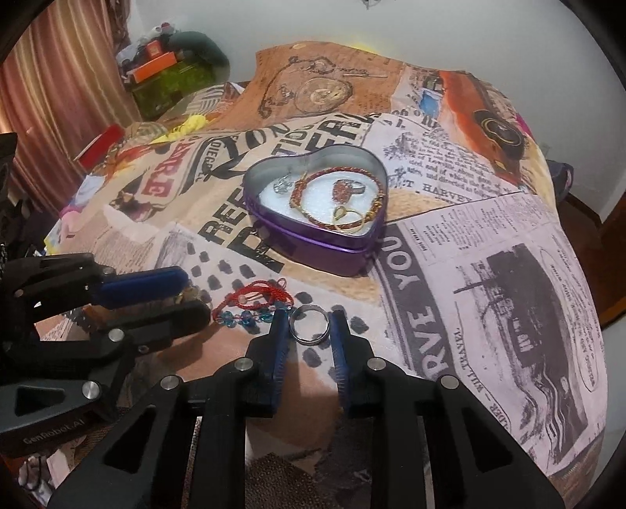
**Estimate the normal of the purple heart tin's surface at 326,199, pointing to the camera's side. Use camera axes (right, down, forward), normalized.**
x=-0.07, y=-0.54, z=-0.84

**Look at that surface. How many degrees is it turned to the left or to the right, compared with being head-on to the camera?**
2° left.

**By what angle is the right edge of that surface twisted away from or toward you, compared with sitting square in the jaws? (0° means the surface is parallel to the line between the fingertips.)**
6° toward.

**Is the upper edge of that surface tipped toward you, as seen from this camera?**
No.

